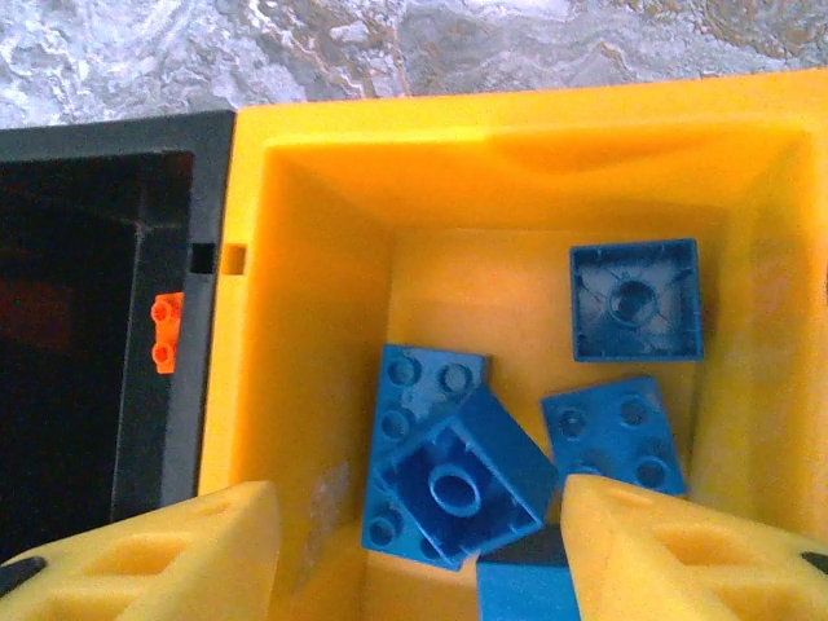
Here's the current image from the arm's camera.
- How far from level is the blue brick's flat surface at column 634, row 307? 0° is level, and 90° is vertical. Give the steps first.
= Normal (right, down, forward): x=-0.34, y=-0.01, z=-0.94
Up: x=-0.32, y=-0.08, z=-0.94
Result: 4°
